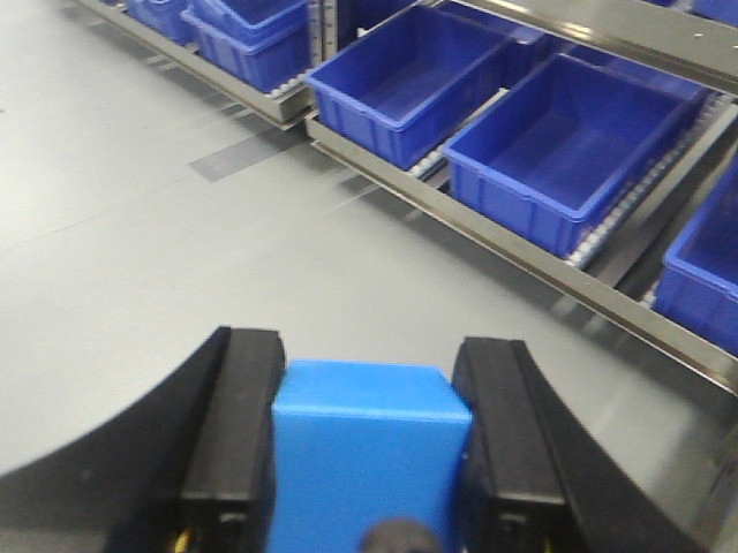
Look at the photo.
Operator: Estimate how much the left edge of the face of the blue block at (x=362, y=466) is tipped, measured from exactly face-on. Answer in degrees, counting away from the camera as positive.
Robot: -5
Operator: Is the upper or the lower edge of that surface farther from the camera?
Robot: lower
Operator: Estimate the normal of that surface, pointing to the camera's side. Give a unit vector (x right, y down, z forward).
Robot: x=0.09, y=0.25, z=-0.96
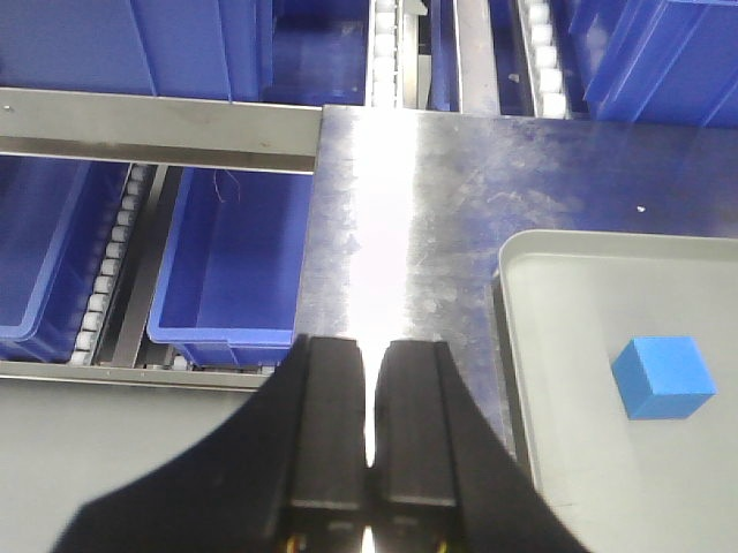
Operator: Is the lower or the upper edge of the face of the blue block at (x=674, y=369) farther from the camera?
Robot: upper
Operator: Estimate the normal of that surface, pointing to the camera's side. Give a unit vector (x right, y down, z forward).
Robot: x=0.03, y=-0.60, z=-0.80
